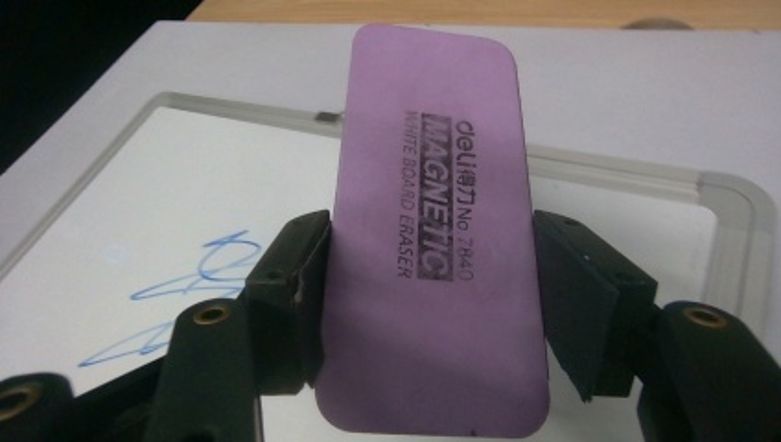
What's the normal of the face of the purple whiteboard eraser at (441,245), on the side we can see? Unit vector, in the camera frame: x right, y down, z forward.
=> [0.06, -0.31, -0.95]
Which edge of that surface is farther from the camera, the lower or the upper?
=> Upper
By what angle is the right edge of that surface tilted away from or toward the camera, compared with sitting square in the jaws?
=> Away by 3°
